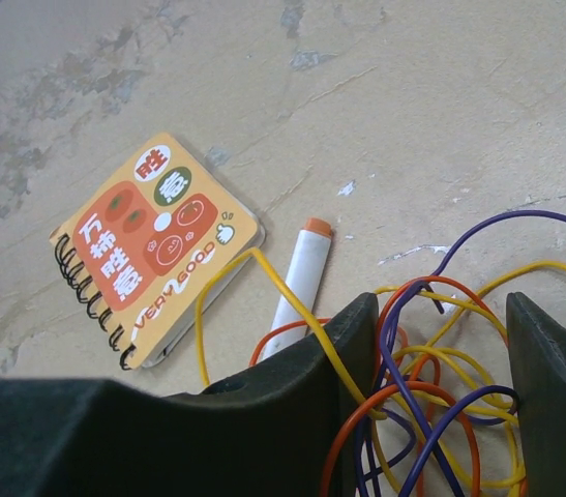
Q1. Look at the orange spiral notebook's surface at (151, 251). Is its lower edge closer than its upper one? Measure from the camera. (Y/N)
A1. Y

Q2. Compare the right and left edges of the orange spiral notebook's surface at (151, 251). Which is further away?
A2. the left edge

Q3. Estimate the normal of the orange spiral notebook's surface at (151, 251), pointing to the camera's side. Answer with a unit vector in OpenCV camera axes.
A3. (-0.57, -0.38, -0.73)

